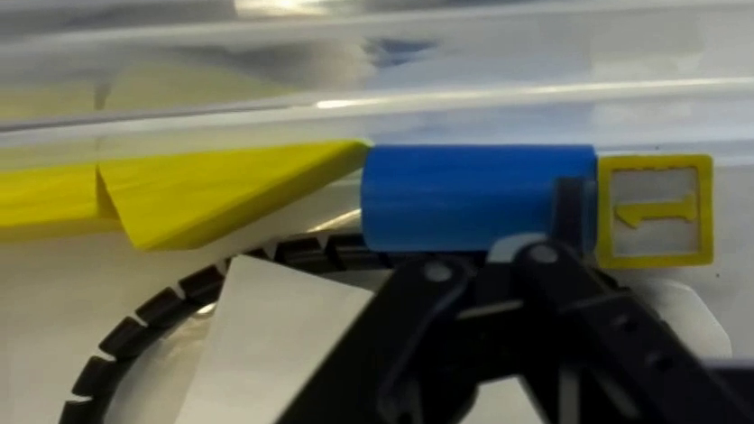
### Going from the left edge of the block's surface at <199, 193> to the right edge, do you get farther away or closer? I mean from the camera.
closer

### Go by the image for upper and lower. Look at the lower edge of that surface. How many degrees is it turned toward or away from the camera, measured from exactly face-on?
toward the camera by 3 degrees

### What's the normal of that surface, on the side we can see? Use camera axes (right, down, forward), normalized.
[-0.22, -0.02, -0.97]

